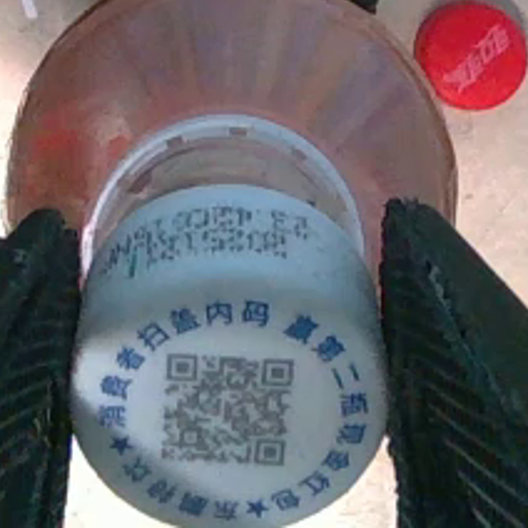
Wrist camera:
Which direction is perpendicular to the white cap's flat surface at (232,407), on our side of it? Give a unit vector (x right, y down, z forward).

[0.12, 0.43, -0.89]

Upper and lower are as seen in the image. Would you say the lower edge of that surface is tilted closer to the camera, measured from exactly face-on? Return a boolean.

false

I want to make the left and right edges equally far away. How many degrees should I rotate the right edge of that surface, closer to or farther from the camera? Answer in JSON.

{"turn": "closer", "degrees": 6}

